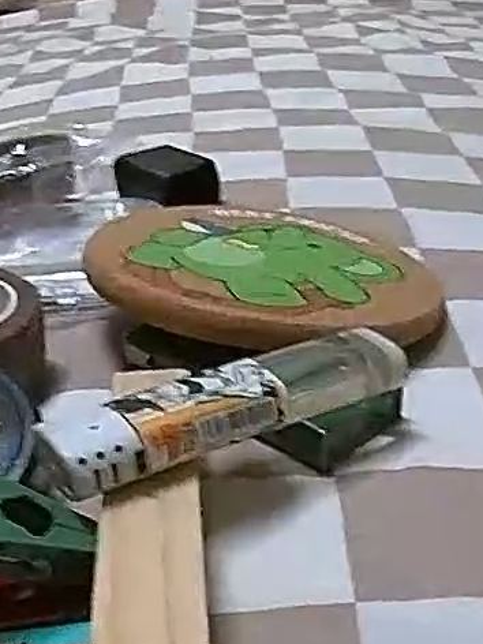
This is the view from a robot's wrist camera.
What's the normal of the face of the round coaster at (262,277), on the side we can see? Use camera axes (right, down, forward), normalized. (0.11, -0.91, -0.40)
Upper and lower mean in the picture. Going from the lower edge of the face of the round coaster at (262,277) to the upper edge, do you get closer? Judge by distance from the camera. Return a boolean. False
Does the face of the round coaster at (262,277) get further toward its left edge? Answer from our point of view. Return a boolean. False
